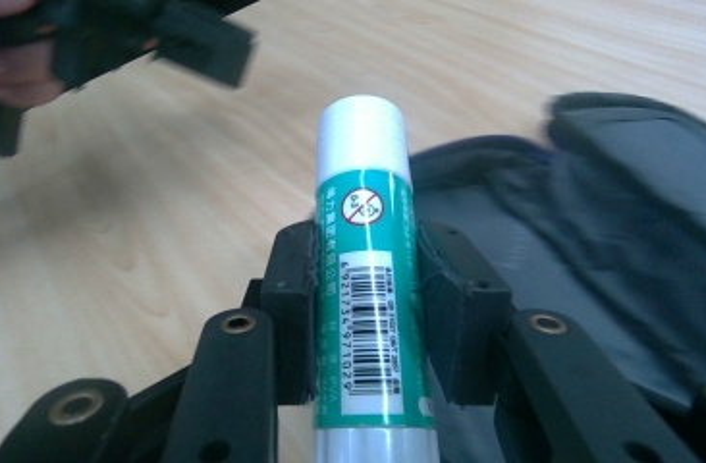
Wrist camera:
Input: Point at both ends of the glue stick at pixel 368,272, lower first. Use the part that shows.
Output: 377,462 and 359,96
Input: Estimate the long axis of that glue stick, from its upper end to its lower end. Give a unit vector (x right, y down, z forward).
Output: [0.03, 0.87, -0.49]
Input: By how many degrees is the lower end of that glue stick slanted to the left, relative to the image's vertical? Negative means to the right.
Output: -3
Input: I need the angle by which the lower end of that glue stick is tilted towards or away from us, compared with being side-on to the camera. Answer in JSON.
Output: {"direction": "towards", "degrees": 29}
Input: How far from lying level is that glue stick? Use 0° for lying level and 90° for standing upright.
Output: 9°
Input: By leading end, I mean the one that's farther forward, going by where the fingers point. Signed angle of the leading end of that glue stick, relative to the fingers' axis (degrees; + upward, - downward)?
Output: 43
